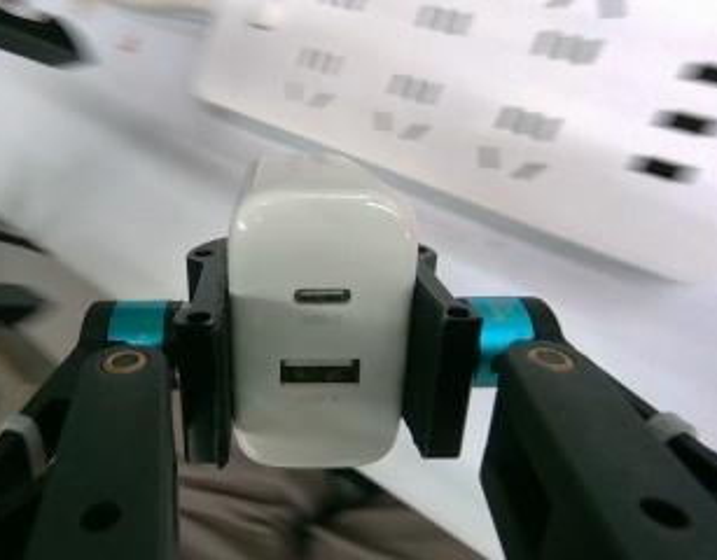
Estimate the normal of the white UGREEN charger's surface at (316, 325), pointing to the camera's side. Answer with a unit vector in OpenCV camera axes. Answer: [0.16, 0.29, -0.94]
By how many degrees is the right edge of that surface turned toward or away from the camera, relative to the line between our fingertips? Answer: 2° toward the camera
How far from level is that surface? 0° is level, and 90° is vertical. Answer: 32°
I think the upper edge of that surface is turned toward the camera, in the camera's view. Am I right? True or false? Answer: True
